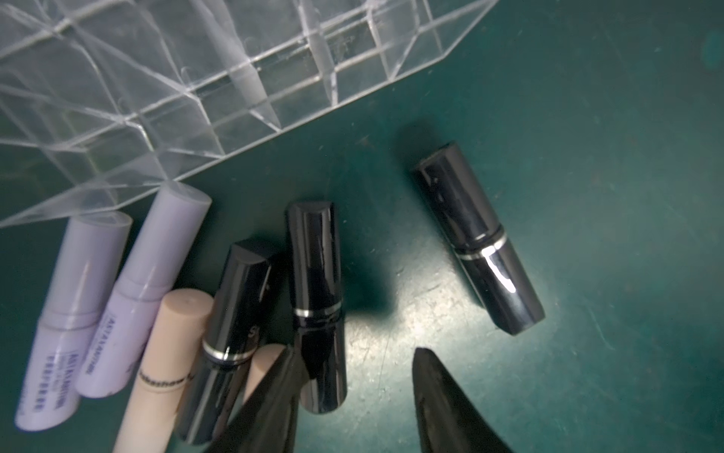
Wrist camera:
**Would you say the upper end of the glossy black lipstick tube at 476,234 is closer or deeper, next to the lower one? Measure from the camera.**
Closer

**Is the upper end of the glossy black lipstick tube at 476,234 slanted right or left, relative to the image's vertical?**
Left

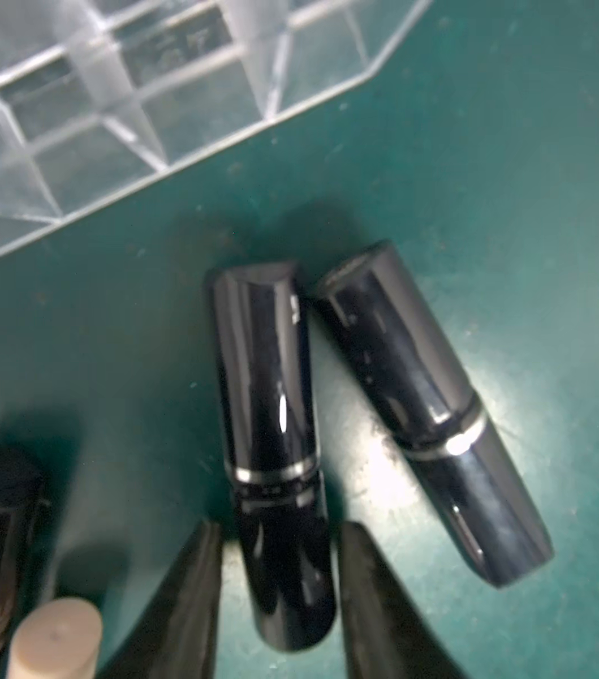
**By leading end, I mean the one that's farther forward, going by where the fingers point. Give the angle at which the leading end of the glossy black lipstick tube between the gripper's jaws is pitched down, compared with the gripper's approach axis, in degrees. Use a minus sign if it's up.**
-73

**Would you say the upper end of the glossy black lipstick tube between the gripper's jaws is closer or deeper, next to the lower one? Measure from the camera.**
Closer

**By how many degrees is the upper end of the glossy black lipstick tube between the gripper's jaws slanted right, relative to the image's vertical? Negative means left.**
-7

